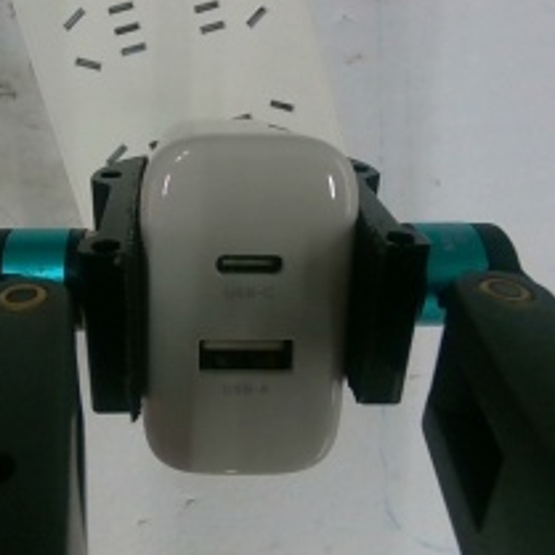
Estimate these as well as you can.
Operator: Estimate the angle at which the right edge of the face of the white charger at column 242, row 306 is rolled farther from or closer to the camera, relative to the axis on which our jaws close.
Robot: Closer by 2 degrees
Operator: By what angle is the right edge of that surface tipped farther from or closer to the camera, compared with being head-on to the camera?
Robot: Farther by 5 degrees
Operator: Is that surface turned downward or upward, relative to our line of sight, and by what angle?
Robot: Down by 19 degrees
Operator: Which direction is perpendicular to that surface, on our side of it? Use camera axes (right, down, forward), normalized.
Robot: [0.13, 0.28, -0.95]
